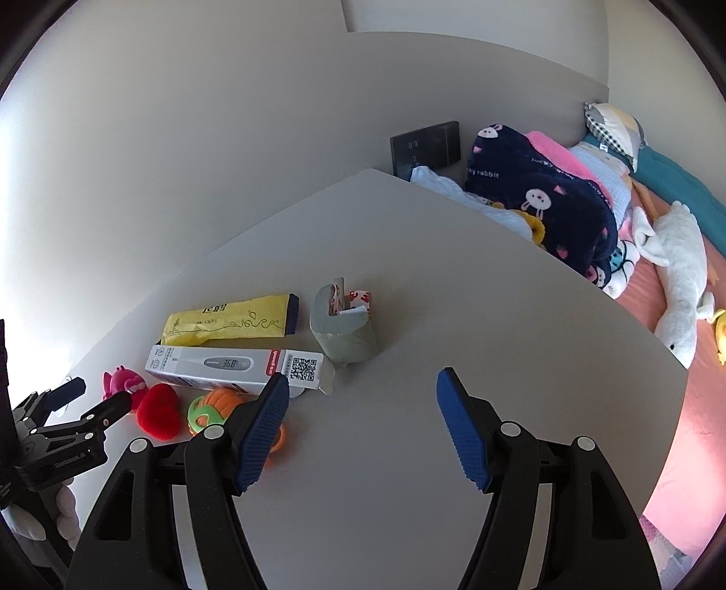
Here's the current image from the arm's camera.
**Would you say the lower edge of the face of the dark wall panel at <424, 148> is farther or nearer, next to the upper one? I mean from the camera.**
farther

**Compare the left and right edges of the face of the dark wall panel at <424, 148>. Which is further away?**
right

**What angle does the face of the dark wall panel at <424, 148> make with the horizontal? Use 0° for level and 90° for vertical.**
87°

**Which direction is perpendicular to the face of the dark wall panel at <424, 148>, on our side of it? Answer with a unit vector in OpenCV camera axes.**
x=0.57, y=0.53, z=-0.63

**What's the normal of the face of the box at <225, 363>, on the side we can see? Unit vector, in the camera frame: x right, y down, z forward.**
x=-0.14, y=-0.65, z=-0.74

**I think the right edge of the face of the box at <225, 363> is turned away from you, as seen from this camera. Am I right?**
no

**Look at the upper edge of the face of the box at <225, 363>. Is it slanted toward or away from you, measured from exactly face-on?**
away

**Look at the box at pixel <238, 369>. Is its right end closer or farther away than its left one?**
closer

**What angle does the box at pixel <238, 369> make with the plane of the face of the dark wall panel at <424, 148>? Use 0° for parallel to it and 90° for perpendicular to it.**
37°

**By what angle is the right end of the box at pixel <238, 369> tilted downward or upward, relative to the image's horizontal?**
2° down

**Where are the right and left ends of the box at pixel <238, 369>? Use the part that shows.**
<334, 369> and <145, 363>

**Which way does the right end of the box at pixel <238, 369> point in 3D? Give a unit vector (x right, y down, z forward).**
x=0.99, y=-0.08, z=-0.12

